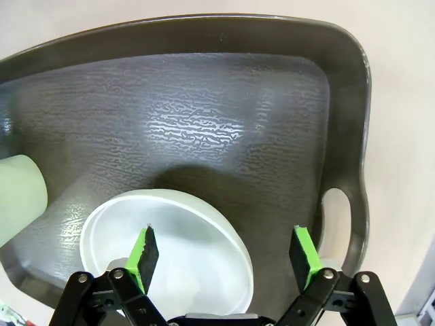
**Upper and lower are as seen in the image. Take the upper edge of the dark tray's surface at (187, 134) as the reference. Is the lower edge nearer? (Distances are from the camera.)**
No

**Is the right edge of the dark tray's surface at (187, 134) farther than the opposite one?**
No

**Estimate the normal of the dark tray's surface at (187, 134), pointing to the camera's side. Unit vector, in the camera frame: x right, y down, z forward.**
[-0.13, 0.25, -0.96]

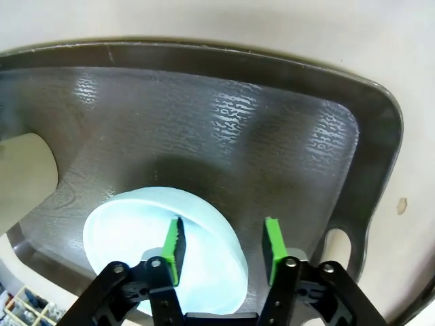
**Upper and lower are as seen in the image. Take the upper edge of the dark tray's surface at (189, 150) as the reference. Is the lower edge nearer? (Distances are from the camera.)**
No

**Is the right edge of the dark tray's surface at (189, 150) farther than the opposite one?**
No

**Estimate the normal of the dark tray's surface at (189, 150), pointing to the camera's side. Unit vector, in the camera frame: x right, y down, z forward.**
[-0.20, 0.38, -0.91]

